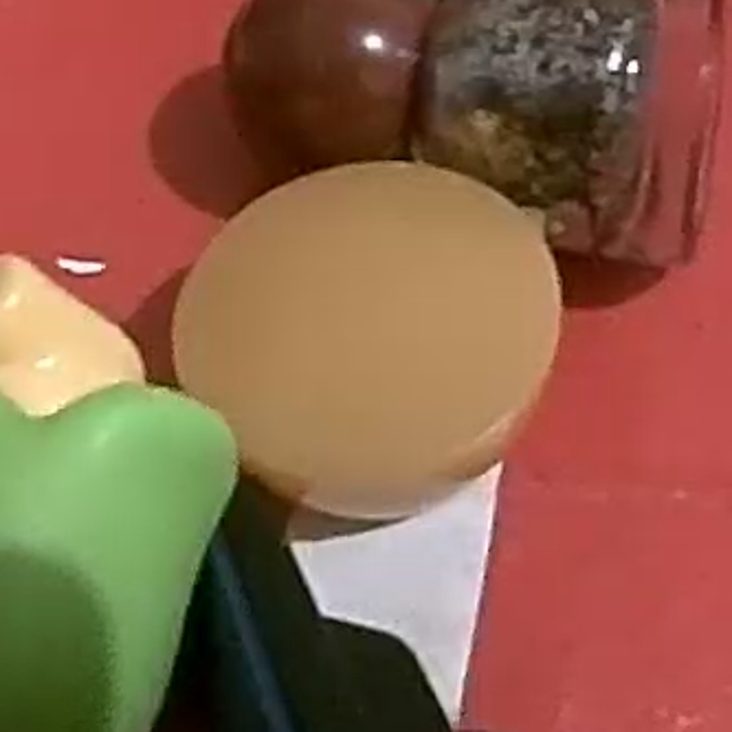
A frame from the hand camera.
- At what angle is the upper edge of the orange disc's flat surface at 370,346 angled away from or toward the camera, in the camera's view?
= away by 30 deg
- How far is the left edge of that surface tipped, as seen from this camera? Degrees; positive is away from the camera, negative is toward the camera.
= 5
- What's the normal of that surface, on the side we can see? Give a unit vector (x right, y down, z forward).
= [-0.08, -0.48, -0.87]
